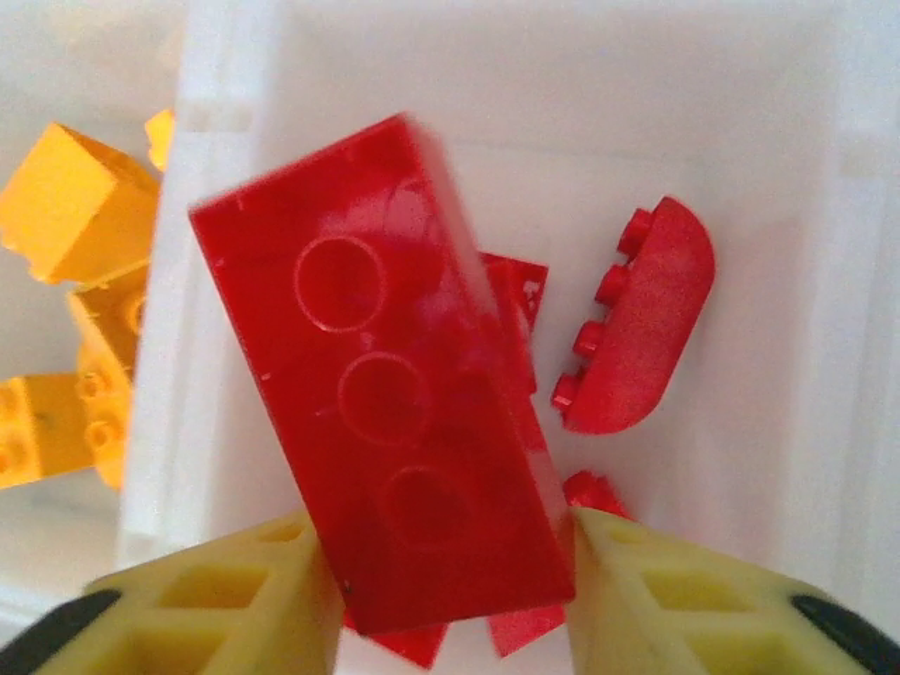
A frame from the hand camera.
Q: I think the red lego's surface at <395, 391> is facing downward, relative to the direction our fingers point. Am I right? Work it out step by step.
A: Normal (right, down, forward): (-0.13, 0.21, -0.97)
Fingers: (0.01, -0.45, 0.89)
Result: No
